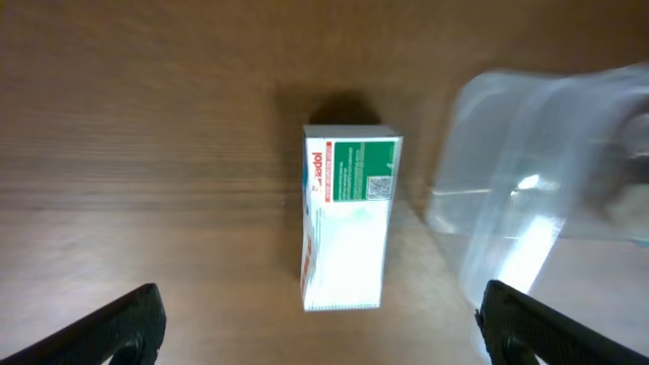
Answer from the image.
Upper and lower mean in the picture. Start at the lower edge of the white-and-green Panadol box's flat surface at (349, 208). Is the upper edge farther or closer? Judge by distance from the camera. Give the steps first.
Normal (right, down, forward): (0.12, 0.38, -0.92)
Result: Closer
